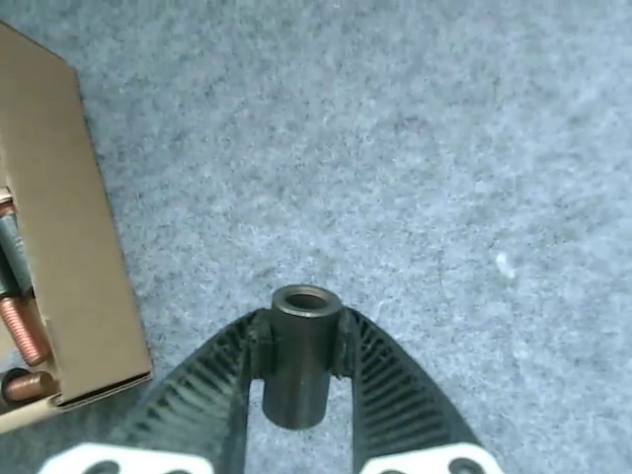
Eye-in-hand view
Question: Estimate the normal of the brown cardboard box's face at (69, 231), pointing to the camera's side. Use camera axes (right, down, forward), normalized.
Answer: x=0.92, y=-0.34, z=-0.17

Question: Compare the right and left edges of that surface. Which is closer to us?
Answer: Left.

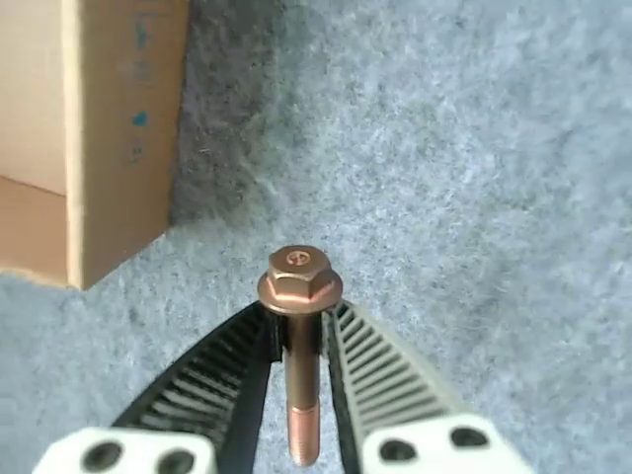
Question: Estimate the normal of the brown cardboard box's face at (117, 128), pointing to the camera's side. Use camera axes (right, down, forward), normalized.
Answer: x=0.95, y=0.28, z=-0.14

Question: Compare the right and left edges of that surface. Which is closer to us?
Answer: Left.

